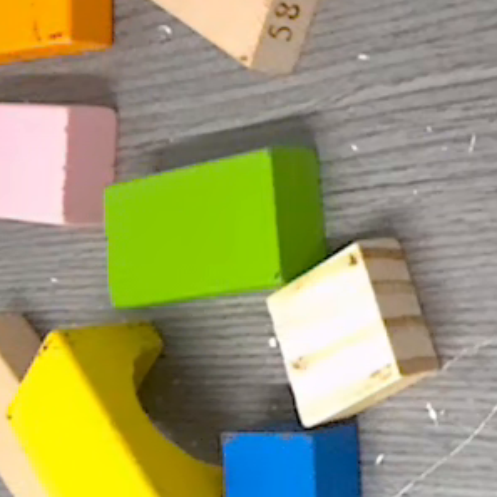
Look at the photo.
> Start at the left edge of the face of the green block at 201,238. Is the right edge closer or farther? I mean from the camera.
Closer.
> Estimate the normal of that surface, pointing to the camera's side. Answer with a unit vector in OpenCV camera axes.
(-0.74, 0.02, -0.67)
